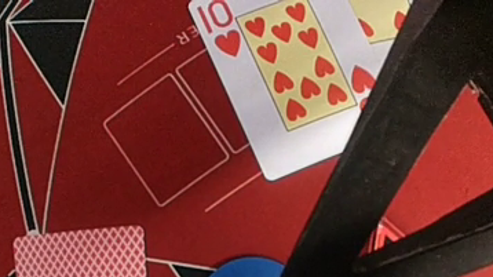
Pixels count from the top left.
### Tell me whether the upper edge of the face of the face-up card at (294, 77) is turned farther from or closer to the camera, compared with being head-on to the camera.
Farther from the camera

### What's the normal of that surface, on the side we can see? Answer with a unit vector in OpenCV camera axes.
(-0.05, -0.16, -0.99)

